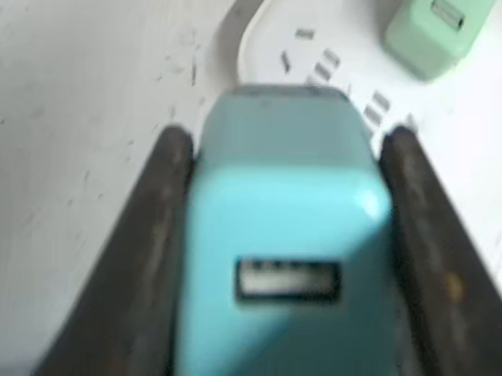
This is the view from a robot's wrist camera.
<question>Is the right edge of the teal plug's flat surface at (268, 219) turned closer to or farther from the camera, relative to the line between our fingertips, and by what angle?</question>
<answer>farther by 1°</answer>
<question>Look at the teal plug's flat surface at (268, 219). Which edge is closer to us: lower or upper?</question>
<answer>upper</answer>
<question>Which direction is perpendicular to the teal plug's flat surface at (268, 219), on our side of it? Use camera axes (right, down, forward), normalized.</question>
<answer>x=-0.03, y=0.32, z=-0.95</answer>
